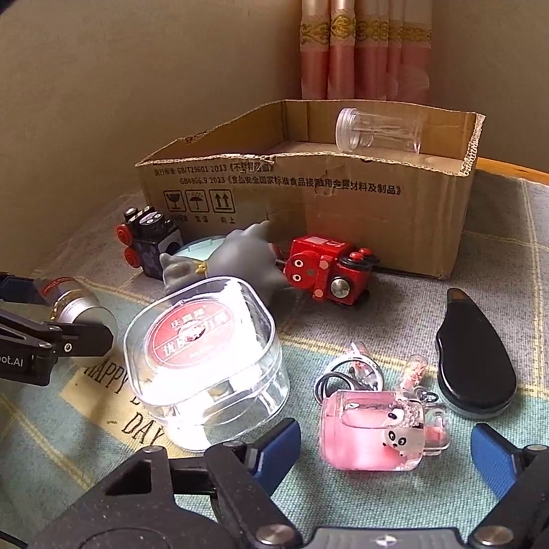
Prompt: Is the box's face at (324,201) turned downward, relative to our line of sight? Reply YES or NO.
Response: YES

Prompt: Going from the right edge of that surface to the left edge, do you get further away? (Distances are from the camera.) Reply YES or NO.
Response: YES

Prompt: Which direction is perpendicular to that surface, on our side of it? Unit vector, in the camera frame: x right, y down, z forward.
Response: (-0.45, 0.57, -0.69)

